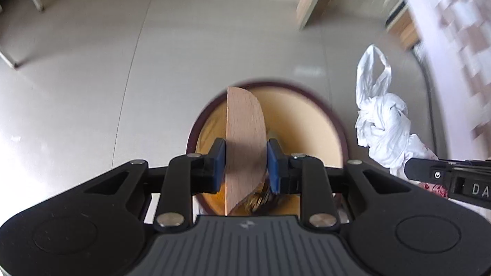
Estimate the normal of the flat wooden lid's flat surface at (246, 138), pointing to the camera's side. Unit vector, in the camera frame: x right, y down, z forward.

(0.14, -0.35, -0.93)

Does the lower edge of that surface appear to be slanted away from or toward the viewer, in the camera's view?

Toward.

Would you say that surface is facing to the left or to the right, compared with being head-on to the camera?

Right.

